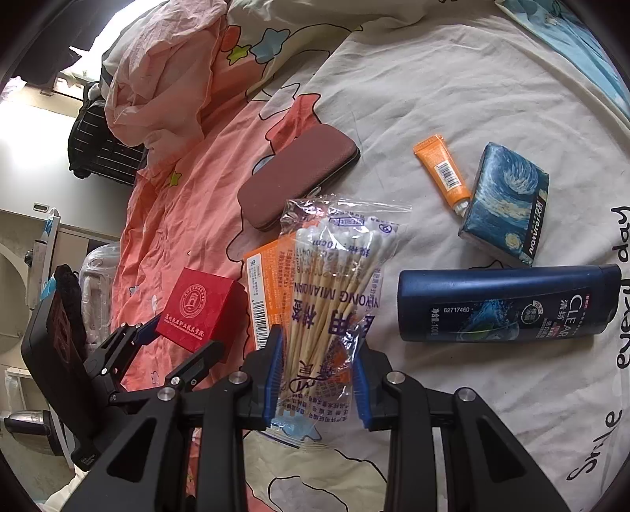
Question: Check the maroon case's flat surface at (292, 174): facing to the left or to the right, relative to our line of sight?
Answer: Left.

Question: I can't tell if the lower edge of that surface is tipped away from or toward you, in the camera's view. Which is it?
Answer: Toward.

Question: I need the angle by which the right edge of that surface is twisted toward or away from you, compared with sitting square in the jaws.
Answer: 23 deg toward.

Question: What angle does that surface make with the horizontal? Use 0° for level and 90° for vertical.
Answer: 11 deg.

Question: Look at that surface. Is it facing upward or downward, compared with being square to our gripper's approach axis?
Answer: Up.

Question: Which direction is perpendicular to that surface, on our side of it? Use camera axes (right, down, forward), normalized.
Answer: x=-0.39, y=-0.30, z=-0.87

